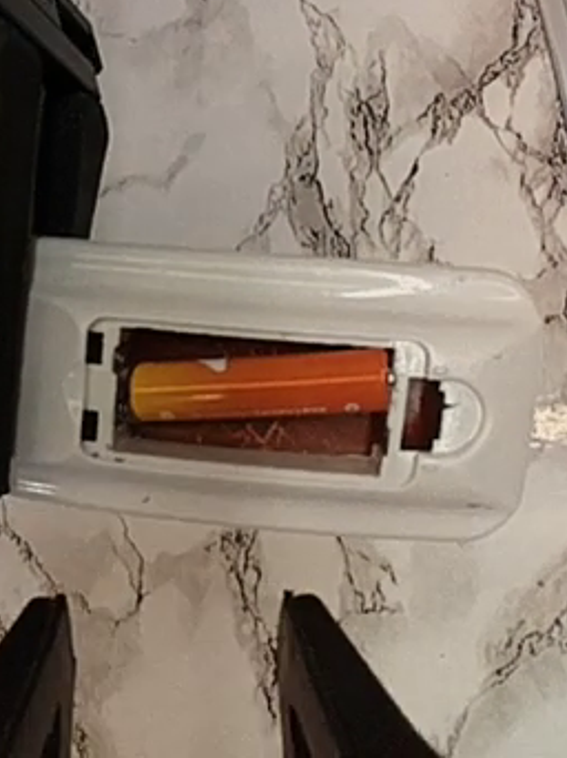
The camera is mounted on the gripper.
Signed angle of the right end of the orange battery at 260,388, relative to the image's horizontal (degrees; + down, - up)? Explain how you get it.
Ends: right 390,378; left 131,396
Result: -4
